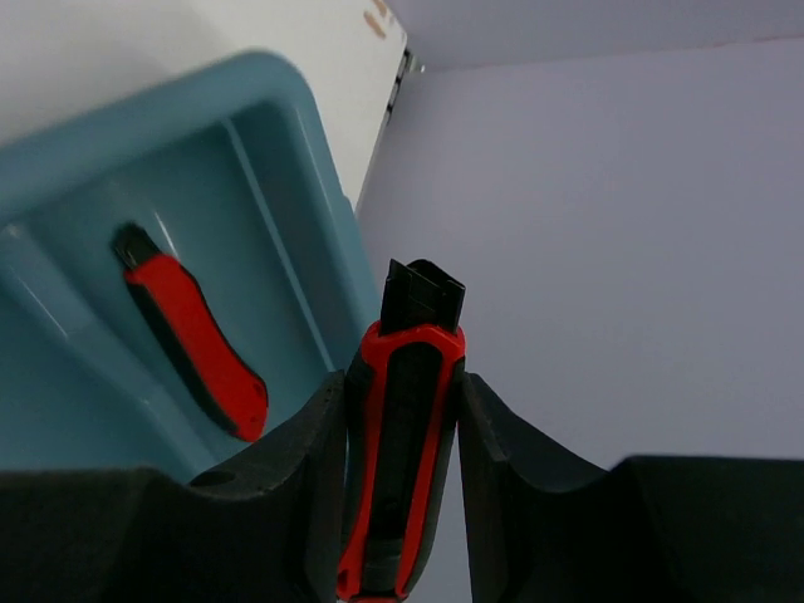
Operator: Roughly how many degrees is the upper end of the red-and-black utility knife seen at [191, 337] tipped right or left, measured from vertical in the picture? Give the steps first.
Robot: Ends: upper [120, 227]; lower [256, 439]
Result: left by 33°
